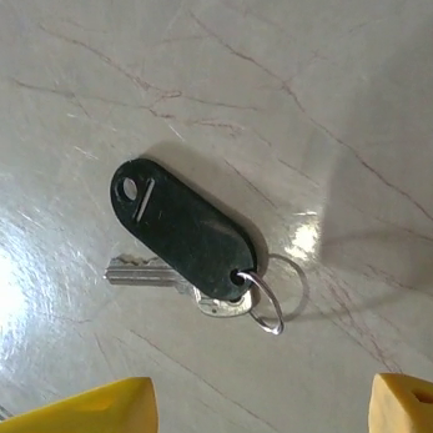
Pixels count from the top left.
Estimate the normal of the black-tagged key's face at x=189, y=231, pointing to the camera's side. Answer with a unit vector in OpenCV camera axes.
x=-0.53, y=0.23, z=-0.82
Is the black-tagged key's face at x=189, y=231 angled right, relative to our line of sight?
no
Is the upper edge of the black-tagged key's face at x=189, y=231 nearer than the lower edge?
yes
